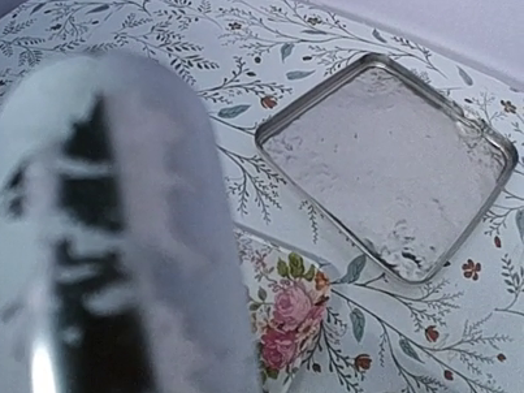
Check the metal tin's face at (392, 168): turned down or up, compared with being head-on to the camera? up
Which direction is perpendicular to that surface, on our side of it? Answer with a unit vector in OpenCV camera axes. [0.05, -0.57, -0.82]
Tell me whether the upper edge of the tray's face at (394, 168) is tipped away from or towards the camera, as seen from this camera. away
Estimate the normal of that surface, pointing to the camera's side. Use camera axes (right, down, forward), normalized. [0.05, -0.57, -0.82]
